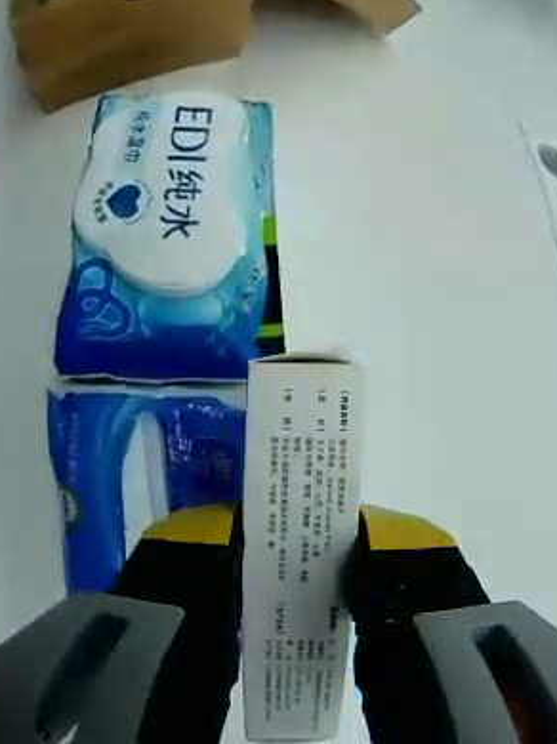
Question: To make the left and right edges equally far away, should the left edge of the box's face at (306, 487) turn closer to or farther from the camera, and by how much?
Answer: Turn it 4° farther from the camera.

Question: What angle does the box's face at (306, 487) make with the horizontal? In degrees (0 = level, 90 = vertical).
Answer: 10°.

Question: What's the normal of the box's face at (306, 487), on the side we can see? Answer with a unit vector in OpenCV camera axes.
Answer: [0.01, -0.15, -0.99]

